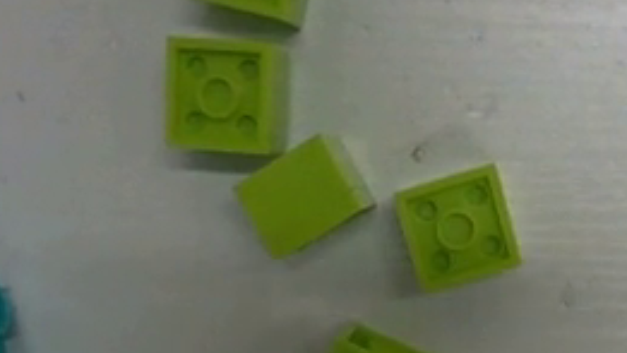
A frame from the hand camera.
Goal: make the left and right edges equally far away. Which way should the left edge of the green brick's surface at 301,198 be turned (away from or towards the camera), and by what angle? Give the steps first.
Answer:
Normal (right, down, forward): [-0.18, 0.06, -0.98]
Result: turn it 11° towards the camera
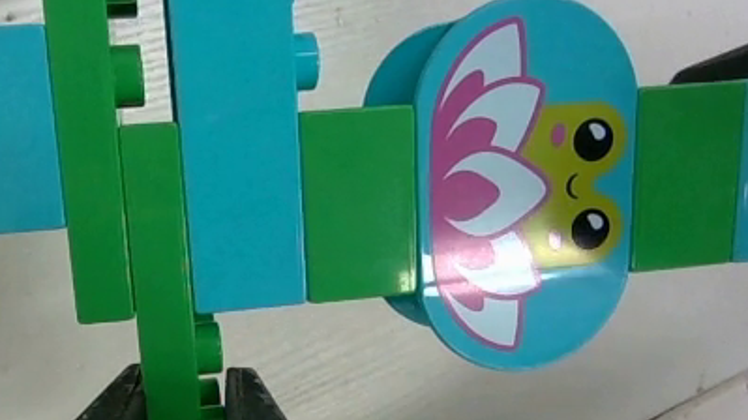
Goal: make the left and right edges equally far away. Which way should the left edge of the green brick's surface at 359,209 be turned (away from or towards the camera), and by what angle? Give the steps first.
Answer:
Normal (right, down, forward): [0.28, 0.12, -0.95]
Result: turn it 15° away from the camera
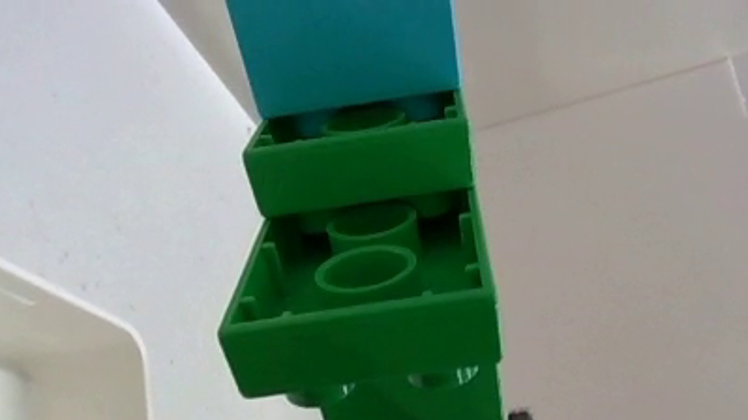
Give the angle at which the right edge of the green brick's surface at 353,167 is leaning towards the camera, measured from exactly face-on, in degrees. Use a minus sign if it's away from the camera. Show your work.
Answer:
Normal (right, down, forward): [-0.02, 0.32, -0.95]
Result: 3
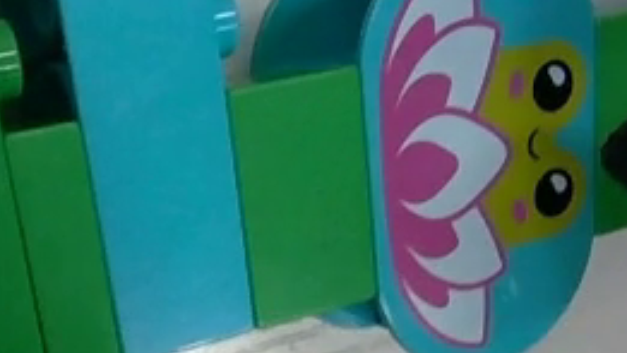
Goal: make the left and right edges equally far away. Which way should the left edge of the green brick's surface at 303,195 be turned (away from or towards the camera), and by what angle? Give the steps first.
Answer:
Normal (right, down, forward): [0.46, 0.07, -0.88]
Result: turn it 27° away from the camera
